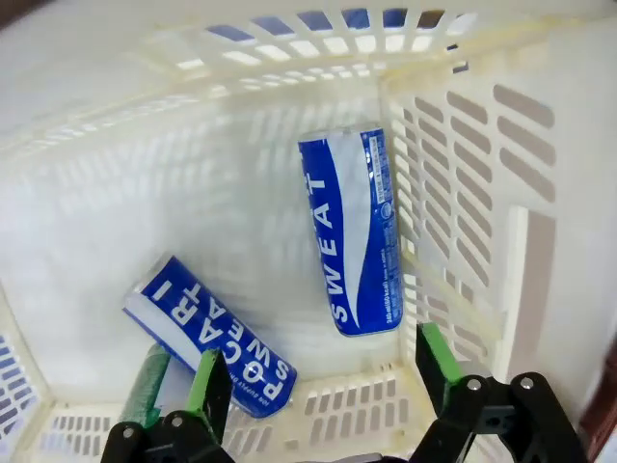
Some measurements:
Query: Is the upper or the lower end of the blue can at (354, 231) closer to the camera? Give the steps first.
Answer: Ends: upper (339, 128); lower (366, 334)
Axis, lower to upper (right, down, forward): (-0.17, -0.94, -0.30)
Result: Upper.
